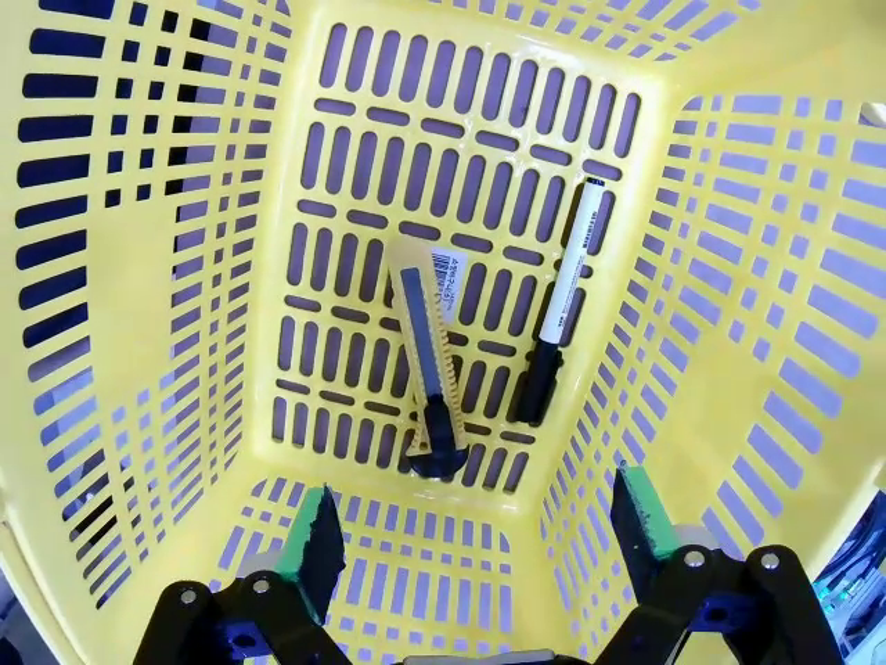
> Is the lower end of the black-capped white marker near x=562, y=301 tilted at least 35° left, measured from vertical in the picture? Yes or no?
No.
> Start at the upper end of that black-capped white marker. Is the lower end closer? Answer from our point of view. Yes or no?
No.
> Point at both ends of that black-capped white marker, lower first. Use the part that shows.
x=526, y=423 and x=594, y=178
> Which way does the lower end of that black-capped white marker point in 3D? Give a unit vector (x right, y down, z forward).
(-0.20, 0.92, 0.34)
